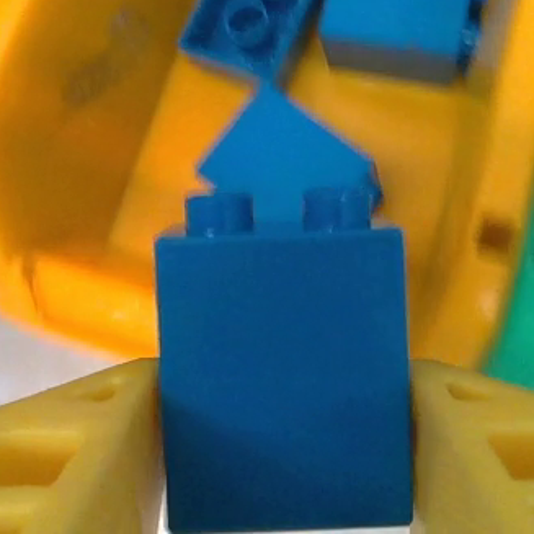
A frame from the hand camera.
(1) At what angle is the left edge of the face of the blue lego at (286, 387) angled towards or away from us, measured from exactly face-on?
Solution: 2° away
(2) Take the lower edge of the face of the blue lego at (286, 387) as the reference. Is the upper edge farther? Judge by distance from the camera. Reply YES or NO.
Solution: NO
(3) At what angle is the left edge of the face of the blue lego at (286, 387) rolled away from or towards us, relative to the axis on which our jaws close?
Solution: 3° away
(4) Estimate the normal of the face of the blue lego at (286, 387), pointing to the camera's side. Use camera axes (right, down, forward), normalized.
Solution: [-0.07, 0.19, -0.98]
